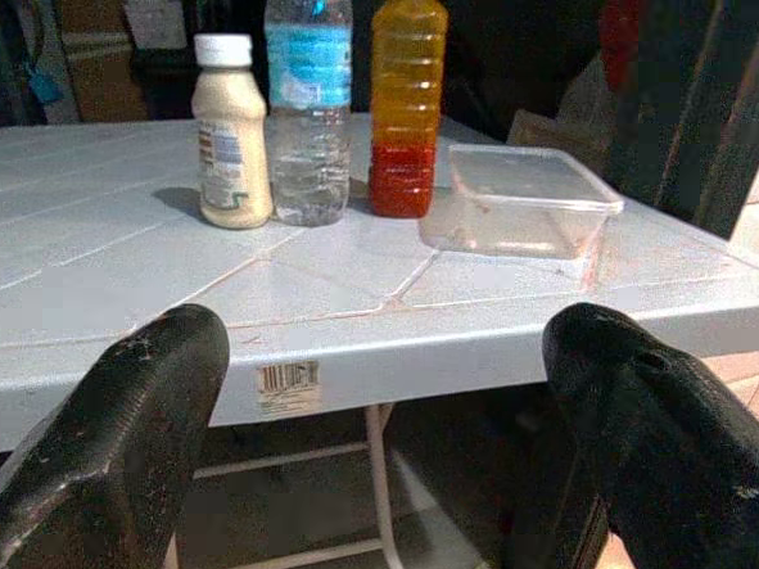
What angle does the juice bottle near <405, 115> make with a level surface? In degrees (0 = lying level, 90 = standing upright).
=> 90 degrees
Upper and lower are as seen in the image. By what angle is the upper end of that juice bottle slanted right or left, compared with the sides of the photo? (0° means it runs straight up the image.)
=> right by 3 degrees
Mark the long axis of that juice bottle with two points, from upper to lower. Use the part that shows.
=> <411, 0> and <400, 216>
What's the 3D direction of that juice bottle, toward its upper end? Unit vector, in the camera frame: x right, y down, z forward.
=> (0.03, -0.90, -0.43)
